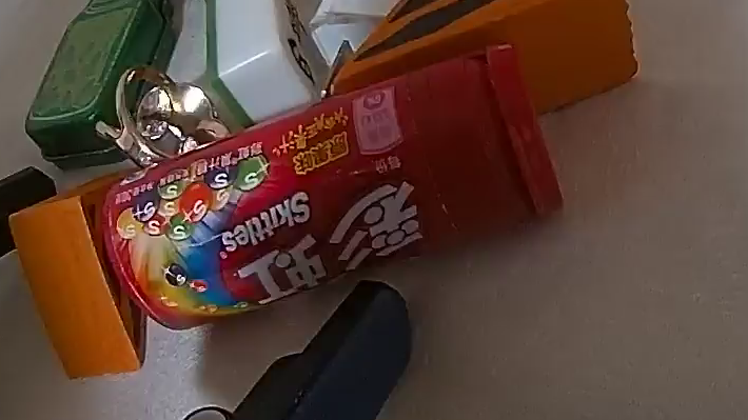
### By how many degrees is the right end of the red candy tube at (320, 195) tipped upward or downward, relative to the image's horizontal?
21 degrees up

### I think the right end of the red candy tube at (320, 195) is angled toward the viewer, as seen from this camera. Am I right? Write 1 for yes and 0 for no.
1

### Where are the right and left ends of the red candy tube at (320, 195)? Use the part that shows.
(535, 116) and (112, 276)

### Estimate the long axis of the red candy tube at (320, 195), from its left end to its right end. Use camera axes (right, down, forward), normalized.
[0.91, -0.33, -0.26]

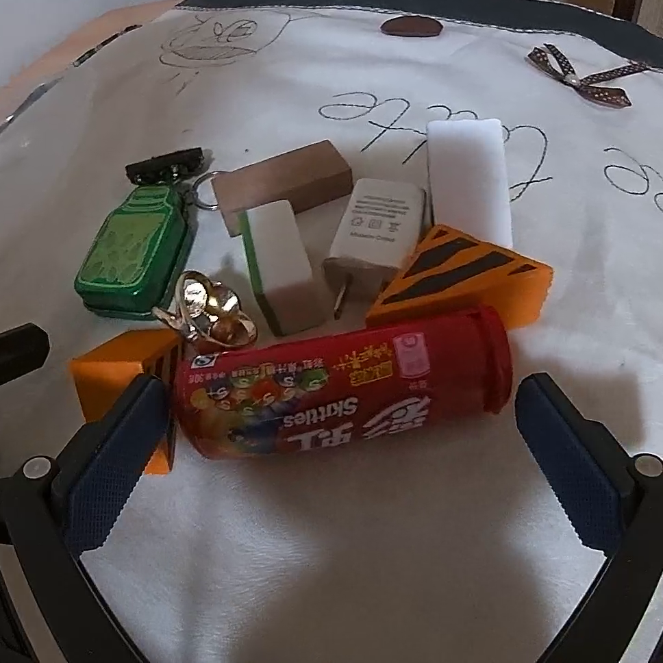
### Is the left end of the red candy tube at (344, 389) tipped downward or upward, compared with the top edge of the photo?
down

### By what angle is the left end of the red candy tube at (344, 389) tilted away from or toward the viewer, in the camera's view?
3 degrees away

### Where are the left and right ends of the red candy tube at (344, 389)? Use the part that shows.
(176, 415) and (509, 348)

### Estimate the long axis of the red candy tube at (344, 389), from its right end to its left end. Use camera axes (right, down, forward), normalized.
[-0.98, 0.20, 0.04]

